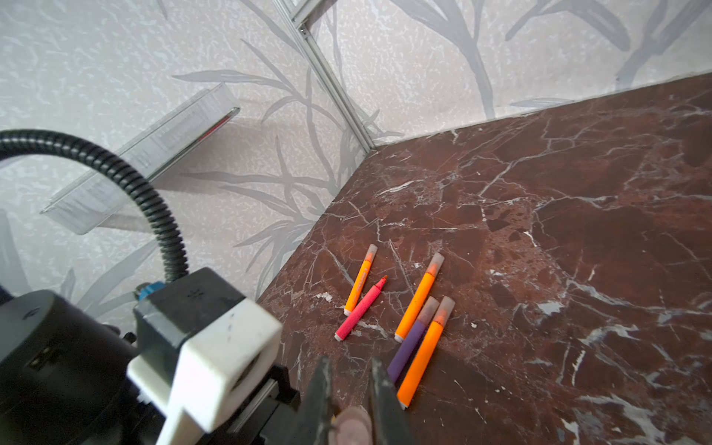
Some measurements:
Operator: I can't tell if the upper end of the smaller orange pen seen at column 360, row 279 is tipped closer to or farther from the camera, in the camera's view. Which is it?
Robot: farther
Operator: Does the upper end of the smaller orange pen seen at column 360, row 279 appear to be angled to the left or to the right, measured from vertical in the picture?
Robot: right
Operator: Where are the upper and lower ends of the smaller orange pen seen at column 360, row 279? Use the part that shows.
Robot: column 374, row 245 and column 346, row 315
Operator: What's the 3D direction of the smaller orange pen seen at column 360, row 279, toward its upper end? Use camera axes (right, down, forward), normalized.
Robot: [0.37, -0.72, 0.58]
